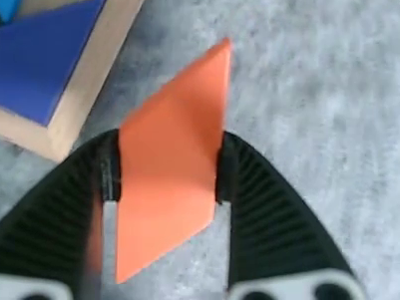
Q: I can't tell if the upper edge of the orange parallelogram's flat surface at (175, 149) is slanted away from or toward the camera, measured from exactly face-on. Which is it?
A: toward the camera
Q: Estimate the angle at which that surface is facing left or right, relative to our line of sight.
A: right by 2°
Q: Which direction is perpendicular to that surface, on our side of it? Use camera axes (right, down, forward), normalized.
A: x=0.08, y=0.57, z=-0.82
